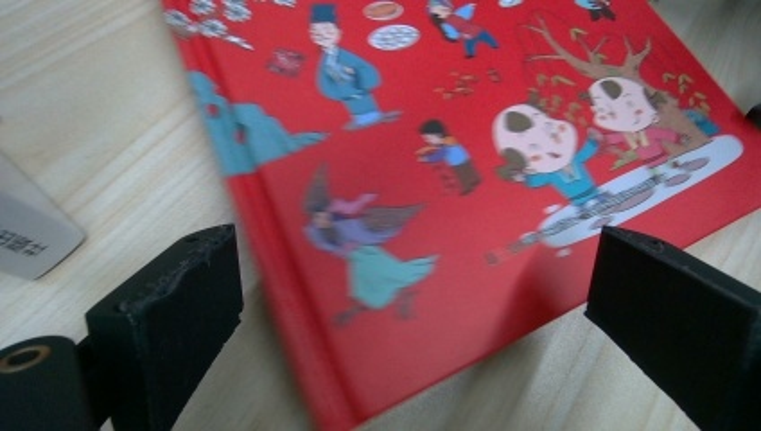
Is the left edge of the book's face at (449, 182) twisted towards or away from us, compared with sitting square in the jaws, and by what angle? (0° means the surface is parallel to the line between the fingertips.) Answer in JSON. {"direction": "towards", "degrees": 6}
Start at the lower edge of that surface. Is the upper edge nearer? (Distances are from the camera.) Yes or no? No
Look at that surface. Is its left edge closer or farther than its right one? Closer
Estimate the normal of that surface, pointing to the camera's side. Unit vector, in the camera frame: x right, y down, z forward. x=0.11, y=-0.35, z=-0.93
